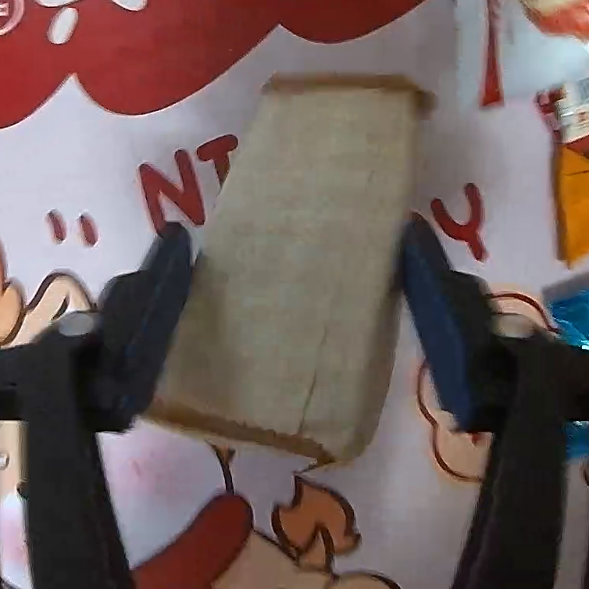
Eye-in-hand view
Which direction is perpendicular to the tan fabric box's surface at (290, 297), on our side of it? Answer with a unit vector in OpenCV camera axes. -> x=-0.15, y=-0.38, z=-0.91
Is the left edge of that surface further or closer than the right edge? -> Further
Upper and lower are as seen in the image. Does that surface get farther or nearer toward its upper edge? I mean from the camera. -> Farther
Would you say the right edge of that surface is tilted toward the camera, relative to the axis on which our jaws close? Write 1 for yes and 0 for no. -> 1
